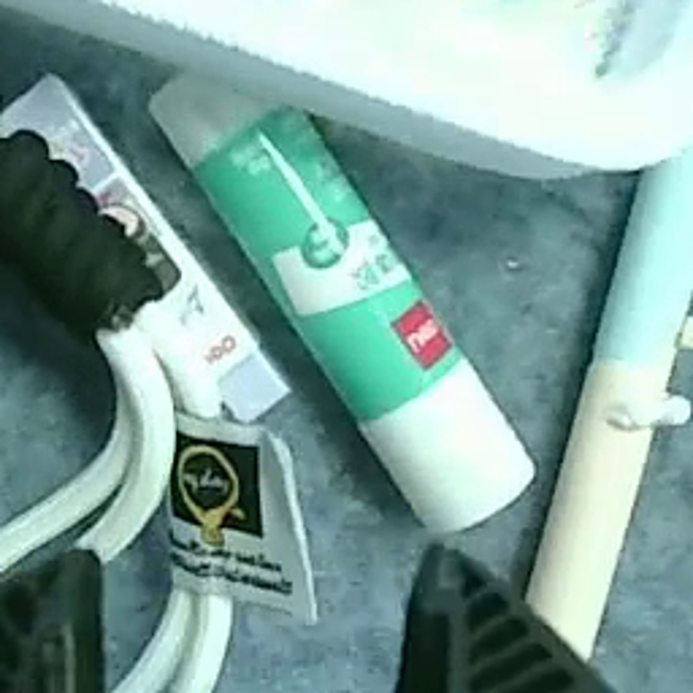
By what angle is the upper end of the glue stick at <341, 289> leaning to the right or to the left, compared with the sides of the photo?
To the left by 32 degrees
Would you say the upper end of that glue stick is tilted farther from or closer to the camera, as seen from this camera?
Closer to the camera
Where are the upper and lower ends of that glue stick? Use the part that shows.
<198, 63> and <486, 518>
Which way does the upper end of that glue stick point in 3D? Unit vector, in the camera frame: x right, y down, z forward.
[-0.53, -0.83, -0.17]
